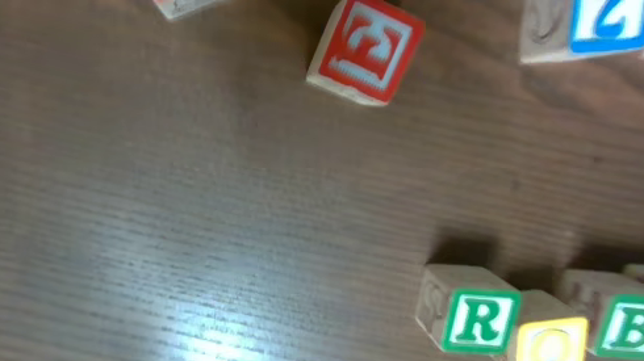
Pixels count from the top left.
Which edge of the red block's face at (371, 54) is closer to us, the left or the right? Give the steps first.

Normal (right, down, forward): [0.14, 0.18, -0.97]
Result: Left.

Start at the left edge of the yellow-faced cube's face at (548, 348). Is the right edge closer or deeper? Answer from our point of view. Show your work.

Normal (right, down, forward): [0.18, 0.18, -0.97]
Result: Deeper.

